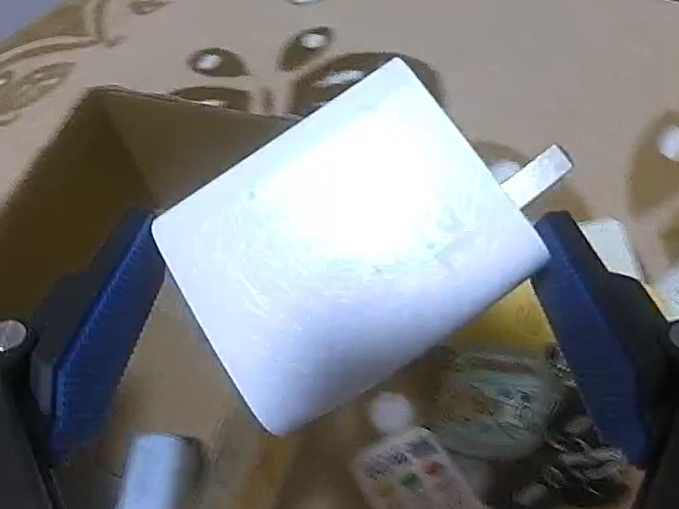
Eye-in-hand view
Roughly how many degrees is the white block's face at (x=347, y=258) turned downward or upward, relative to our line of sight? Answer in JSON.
{"direction": "up", "degrees": 3}

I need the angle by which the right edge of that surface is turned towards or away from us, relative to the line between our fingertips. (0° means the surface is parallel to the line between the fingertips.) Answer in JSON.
{"direction": "towards", "degrees": 6}

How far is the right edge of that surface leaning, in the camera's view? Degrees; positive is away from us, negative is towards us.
-6

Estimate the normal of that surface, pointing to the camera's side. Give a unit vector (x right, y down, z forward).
(-0.12, -0.06, -0.99)

